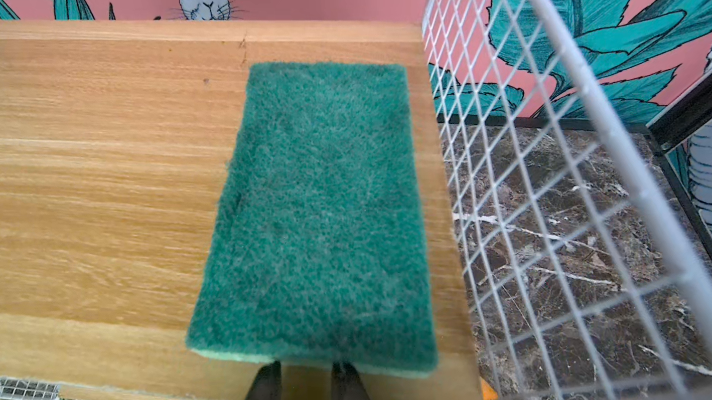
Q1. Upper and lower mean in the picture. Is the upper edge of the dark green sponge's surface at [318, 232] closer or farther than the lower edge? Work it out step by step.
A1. Normal (right, down, forward): x=0.08, y=-0.52, z=-0.85
Result: Farther

